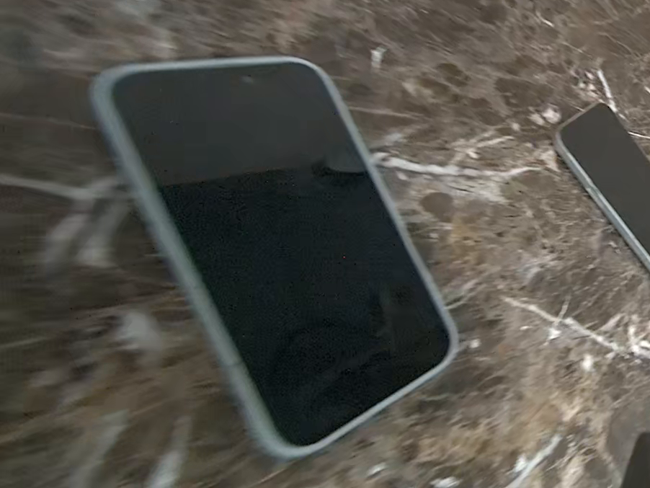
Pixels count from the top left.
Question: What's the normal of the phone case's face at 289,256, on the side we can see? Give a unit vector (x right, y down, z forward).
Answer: x=0.23, y=-0.34, z=-0.91

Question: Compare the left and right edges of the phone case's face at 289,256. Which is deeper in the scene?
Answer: Right.

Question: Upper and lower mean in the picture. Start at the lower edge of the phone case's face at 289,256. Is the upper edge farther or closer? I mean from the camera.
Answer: Farther.

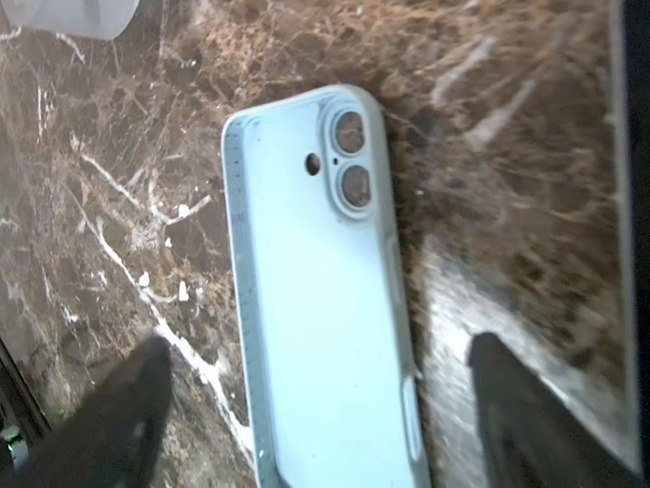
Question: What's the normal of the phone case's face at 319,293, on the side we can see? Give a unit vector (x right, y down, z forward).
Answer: x=-0.59, y=0.23, z=-0.77

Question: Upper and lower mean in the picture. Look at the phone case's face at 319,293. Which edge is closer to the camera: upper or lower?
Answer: Upper.

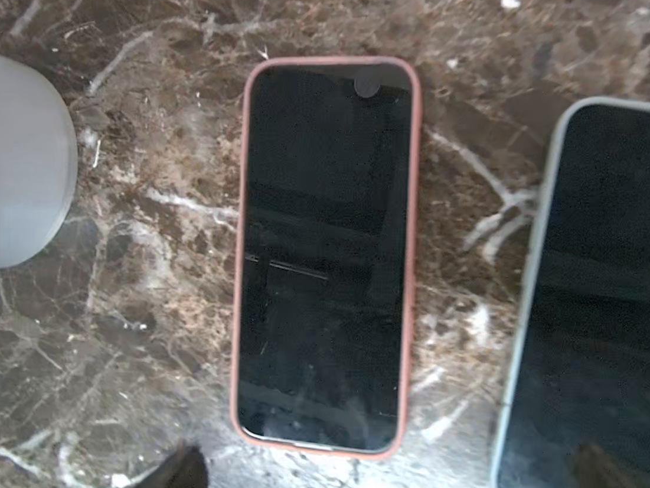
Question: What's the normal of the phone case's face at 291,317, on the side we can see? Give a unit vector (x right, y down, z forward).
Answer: x=-0.31, y=0.01, z=-0.95

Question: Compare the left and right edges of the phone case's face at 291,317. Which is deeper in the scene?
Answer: Left.

